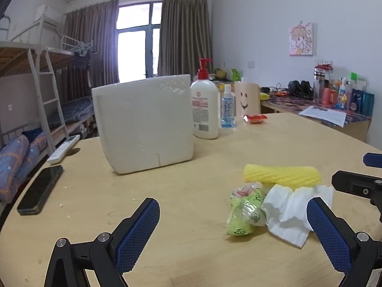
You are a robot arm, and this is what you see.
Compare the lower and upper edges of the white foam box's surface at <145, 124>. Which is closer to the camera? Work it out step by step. Normal (right, down, forward): x=0.28, y=0.35, z=-0.89
Result: Upper.
